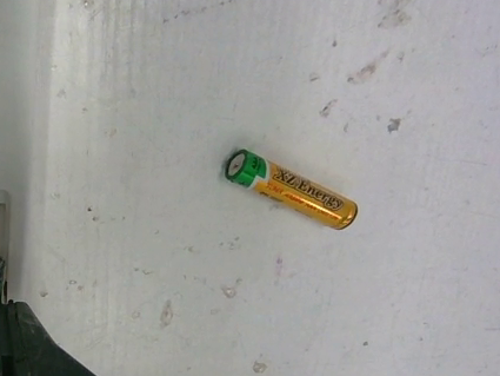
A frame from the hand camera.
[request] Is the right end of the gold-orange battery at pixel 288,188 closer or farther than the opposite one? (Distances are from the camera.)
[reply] Farther
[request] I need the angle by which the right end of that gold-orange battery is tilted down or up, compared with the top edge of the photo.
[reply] Down by 25°
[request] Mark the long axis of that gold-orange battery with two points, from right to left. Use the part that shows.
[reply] 354,219 and 228,159
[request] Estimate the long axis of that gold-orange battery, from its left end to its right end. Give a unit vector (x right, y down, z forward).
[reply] x=0.77, y=0.40, z=0.50
